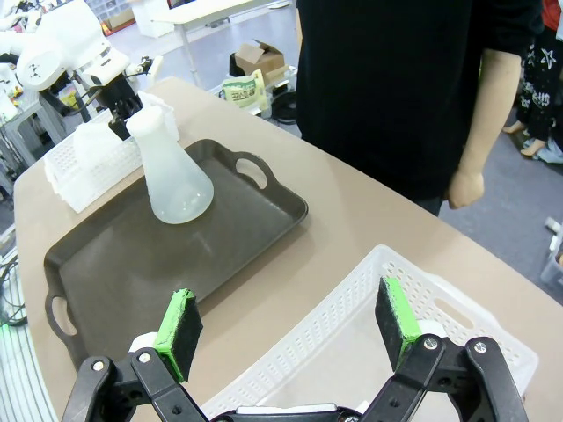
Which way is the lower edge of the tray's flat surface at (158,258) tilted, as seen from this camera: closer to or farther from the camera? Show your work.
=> Normal (right, down, forward): x=-0.14, y=-0.64, z=-0.76
Result: Closer to the camera.
